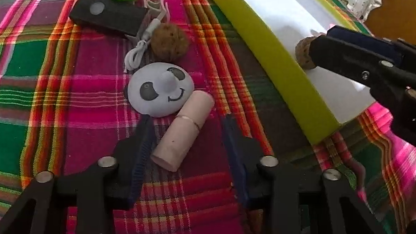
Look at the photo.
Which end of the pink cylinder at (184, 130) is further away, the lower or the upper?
upper
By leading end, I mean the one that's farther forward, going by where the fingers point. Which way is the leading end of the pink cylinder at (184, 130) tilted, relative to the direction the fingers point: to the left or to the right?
right
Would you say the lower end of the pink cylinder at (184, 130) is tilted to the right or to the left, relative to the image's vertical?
left
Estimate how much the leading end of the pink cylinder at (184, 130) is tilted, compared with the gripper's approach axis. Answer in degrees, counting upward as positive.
31
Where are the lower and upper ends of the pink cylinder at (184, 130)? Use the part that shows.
(161, 167) and (206, 92)
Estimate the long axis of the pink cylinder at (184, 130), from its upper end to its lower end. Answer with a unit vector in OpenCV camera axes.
(-0.41, 0.77, -0.50)
